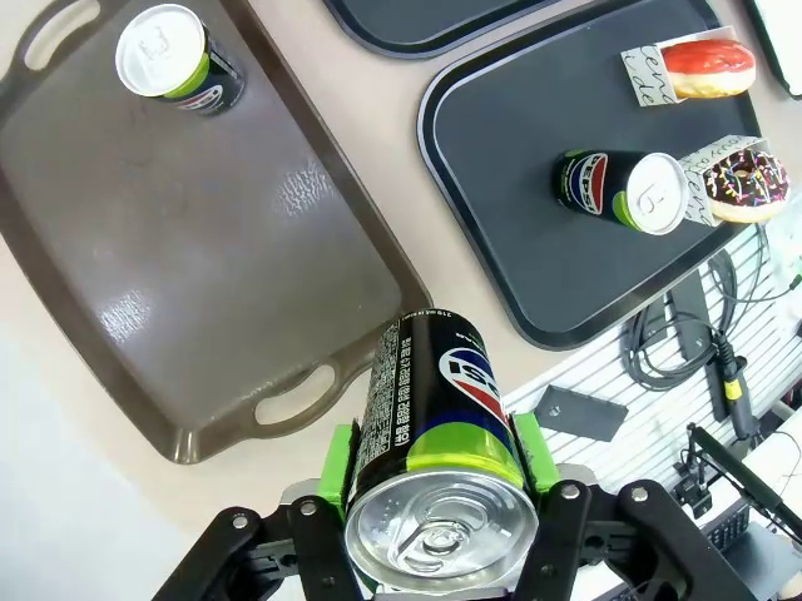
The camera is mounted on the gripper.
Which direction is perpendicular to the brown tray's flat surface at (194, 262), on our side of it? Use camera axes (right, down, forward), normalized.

[0.11, 0.32, -0.94]

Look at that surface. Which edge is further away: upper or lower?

The lower edge

